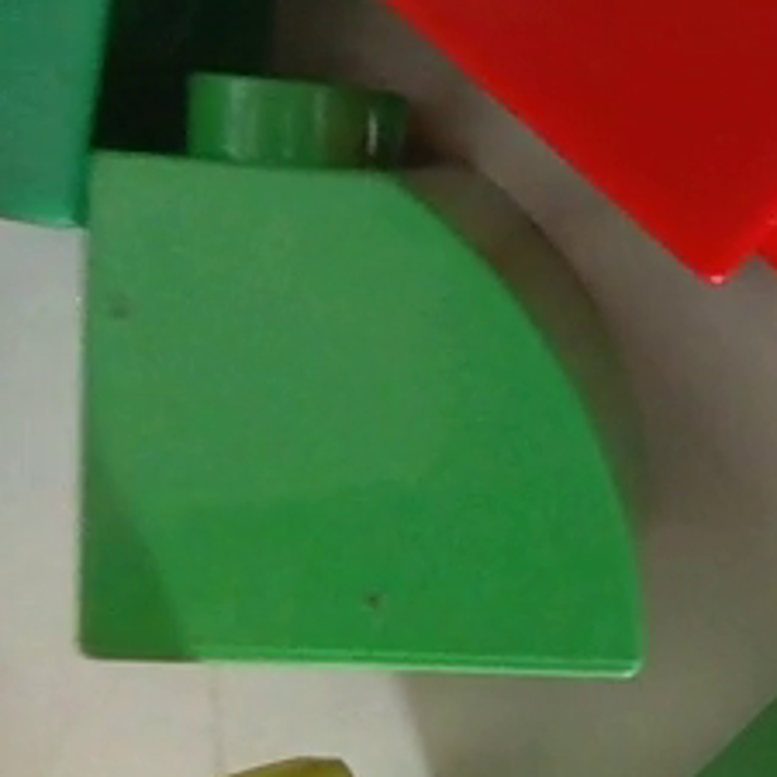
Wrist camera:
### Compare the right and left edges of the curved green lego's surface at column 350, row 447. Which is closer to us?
The right edge

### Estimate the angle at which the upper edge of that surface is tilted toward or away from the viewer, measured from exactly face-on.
13 deg toward the viewer

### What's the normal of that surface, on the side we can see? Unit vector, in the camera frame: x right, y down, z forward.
x=-0.17, y=0.19, z=-0.97

